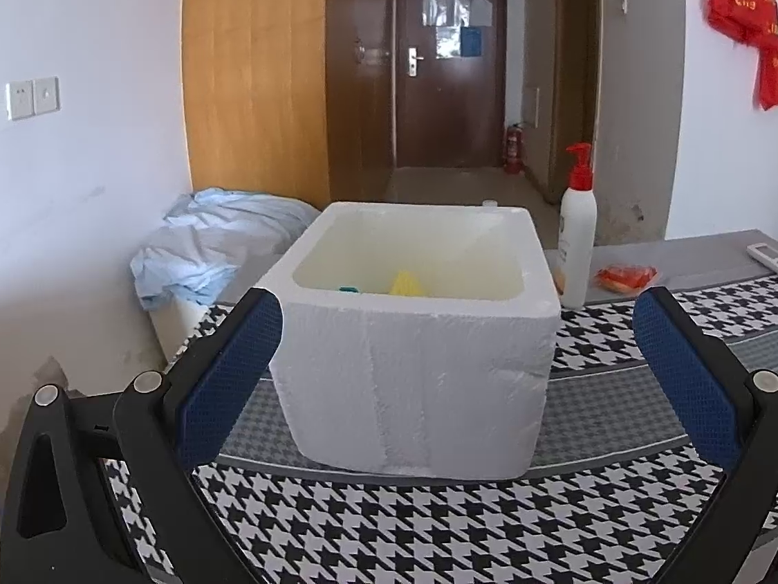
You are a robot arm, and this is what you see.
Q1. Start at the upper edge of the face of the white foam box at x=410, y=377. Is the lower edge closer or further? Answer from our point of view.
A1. Further

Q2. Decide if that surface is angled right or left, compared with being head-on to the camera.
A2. Left

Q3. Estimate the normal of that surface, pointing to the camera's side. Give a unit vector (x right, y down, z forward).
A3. (-0.17, 0.51, -0.84)

